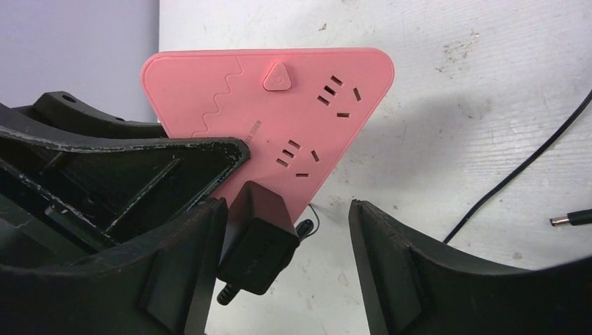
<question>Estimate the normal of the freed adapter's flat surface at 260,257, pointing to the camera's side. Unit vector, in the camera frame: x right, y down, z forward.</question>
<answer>[0.14, 0.25, -0.96]</answer>
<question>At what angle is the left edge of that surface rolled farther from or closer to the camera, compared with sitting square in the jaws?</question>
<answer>7° closer</answer>
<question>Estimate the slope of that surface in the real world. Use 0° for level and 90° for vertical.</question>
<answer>54°</answer>
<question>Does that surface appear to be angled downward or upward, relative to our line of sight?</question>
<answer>down</answer>
